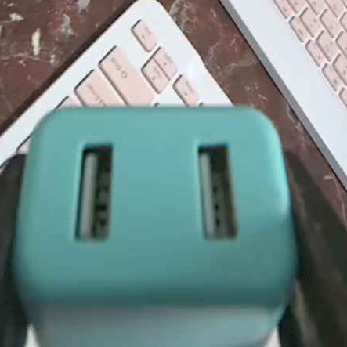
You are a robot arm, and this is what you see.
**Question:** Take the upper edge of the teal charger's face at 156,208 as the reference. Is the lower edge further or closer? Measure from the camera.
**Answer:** Closer.

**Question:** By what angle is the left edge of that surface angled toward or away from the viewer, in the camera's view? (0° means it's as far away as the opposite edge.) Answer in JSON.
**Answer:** {"direction": "toward", "degrees": 2}

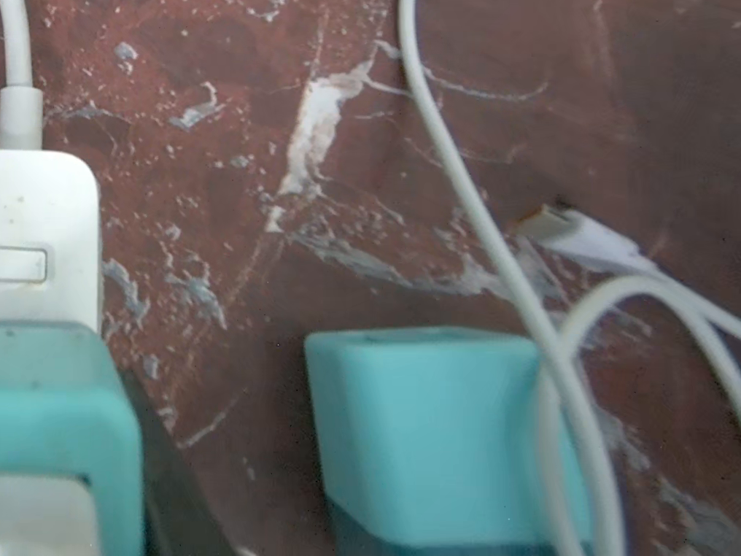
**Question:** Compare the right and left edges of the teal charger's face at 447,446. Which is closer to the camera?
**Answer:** Left.

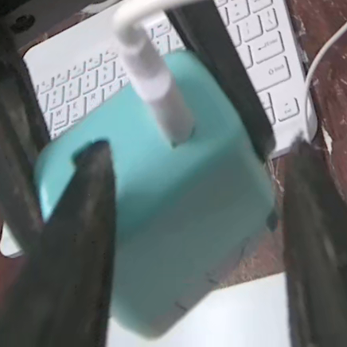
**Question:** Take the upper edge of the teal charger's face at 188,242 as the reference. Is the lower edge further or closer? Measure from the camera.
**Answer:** Further.

